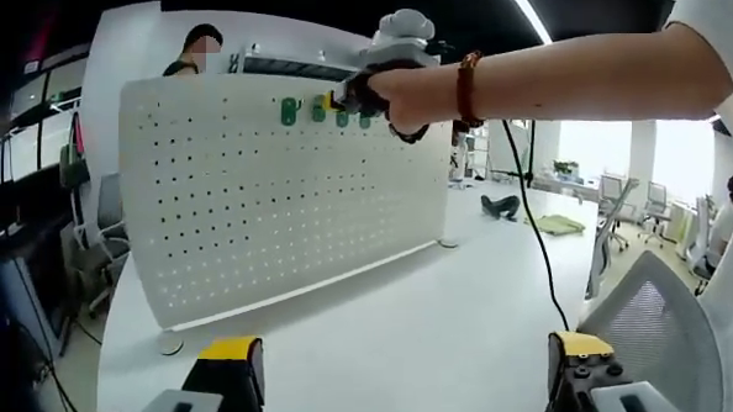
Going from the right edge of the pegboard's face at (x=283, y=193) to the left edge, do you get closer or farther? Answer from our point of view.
closer
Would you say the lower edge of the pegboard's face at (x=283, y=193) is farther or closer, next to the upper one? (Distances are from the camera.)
farther
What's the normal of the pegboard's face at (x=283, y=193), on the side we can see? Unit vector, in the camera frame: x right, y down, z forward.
x=0.63, y=0.20, z=-0.75
